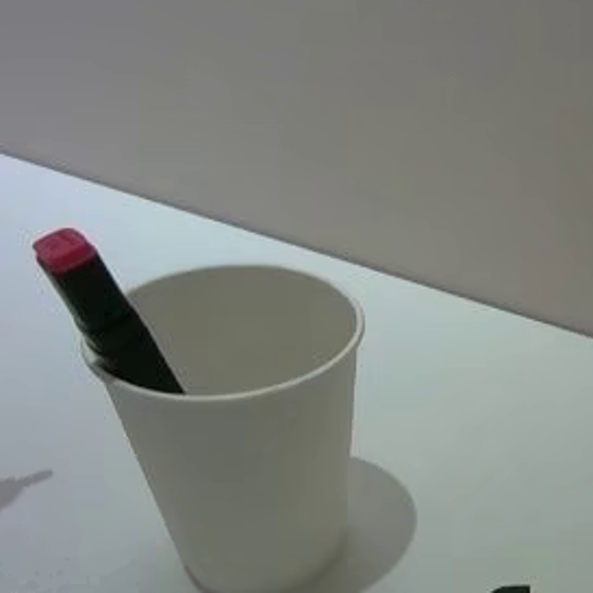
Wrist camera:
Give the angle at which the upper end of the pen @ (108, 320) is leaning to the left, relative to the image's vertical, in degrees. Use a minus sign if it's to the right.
34

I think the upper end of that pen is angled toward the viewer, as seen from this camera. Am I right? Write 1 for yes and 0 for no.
1

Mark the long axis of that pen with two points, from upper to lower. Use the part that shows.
(49, 234) and (163, 401)

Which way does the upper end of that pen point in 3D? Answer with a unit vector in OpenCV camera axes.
(-0.31, -0.75, -0.59)

